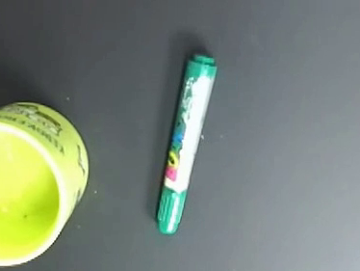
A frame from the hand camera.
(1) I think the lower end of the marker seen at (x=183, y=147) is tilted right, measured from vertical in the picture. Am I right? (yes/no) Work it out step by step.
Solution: Ends: lower (x=166, y=234); upper (x=202, y=54)
Result: No
